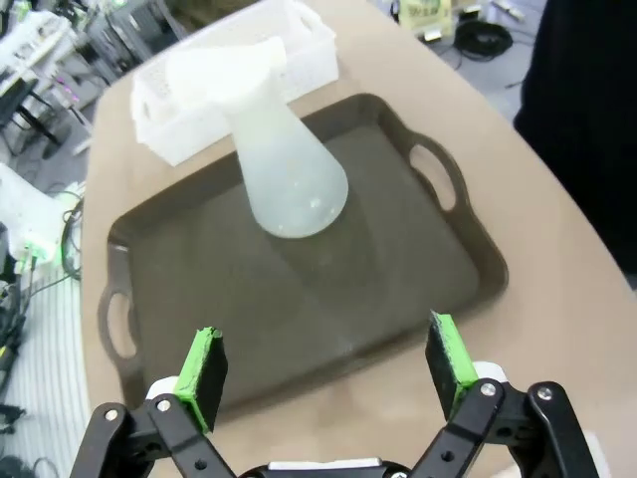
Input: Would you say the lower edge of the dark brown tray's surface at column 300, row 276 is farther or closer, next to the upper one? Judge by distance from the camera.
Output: Closer.
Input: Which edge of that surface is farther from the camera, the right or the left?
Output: Left.
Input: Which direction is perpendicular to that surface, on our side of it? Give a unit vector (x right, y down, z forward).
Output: (-0.26, -0.43, -0.86)
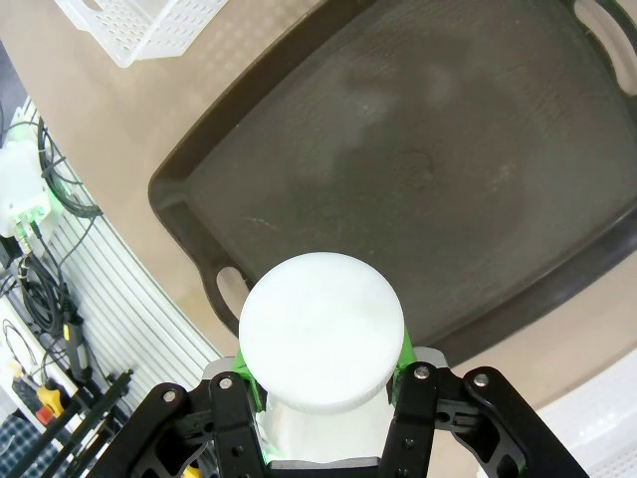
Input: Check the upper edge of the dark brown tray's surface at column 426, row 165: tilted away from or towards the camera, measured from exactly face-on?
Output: Towards.
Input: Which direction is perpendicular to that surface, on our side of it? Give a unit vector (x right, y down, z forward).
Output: (-0.23, 0.36, -0.90)
